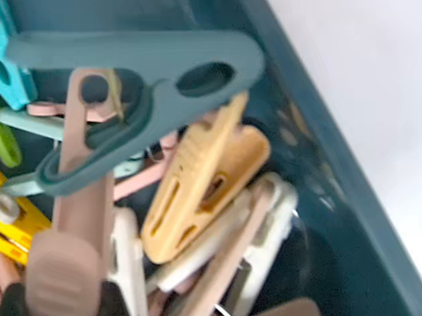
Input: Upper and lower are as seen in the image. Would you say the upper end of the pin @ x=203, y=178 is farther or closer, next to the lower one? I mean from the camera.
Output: Closer.
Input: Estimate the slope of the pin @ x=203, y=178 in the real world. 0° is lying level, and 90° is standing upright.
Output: 8 degrees.
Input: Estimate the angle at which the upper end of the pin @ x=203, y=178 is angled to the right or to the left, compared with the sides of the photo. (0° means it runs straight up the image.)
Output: 36 degrees to the right.
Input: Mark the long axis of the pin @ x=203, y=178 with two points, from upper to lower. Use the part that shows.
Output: x=259, y=101 and x=146, y=255
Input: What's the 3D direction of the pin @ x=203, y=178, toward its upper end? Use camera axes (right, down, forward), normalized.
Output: x=0.57, y=-0.75, z=-0.33
